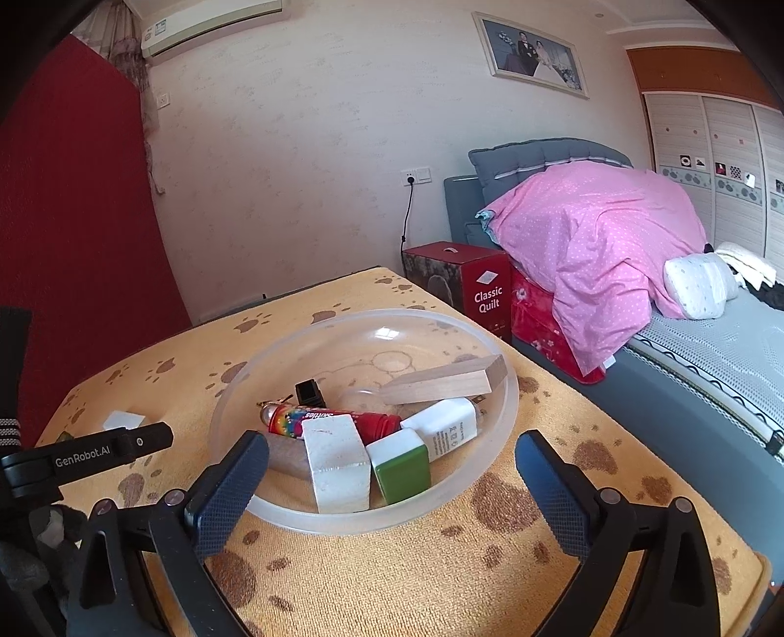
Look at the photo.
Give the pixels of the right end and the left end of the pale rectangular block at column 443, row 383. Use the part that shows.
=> column 507, row 370 and column 379, row 394
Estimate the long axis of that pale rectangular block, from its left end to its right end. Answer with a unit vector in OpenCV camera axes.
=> [0.74, -0.28, -0.62]
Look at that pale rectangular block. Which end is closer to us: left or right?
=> The right end
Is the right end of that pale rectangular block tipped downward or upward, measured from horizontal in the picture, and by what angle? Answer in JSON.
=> {"direction": "up", "degrees": 10}
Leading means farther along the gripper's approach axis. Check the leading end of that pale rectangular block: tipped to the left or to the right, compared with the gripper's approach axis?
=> Left
